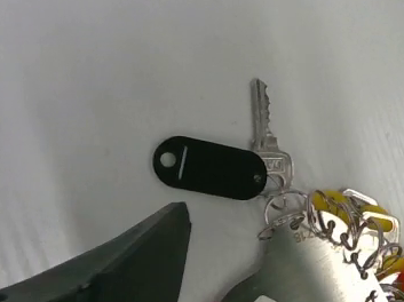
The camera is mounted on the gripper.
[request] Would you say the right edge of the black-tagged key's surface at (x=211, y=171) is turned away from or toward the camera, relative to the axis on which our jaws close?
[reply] away
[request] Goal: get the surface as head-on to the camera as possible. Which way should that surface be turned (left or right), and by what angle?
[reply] turn it 8 deg left
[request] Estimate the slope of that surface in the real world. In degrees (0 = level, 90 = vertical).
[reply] 2 deg
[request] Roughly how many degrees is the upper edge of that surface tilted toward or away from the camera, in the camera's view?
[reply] 1 deg away
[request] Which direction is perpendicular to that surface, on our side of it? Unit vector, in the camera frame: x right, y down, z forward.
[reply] [0.11, -0.06, -0.99]
